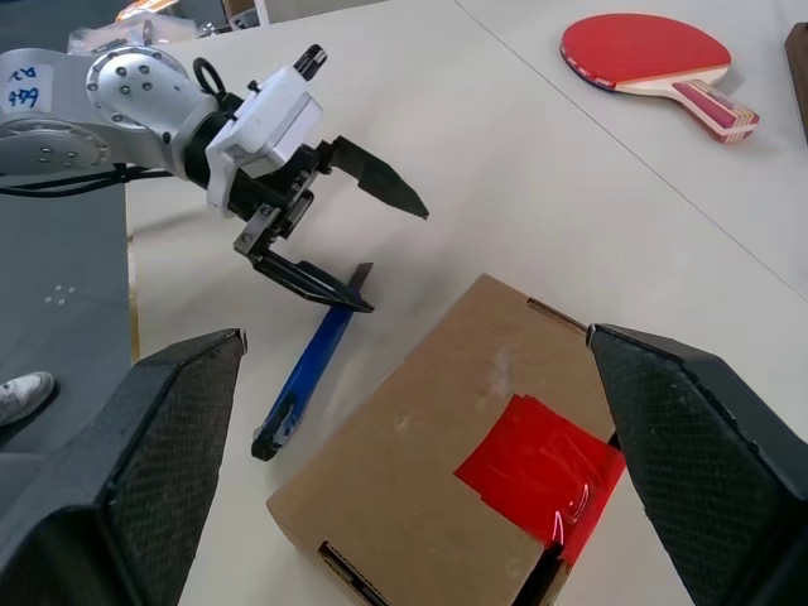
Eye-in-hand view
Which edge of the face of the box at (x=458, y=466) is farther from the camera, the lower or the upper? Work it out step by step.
Normal (right, down, forward): x=-0.03, y=-0.63, z=-0.78
Result: Upper.

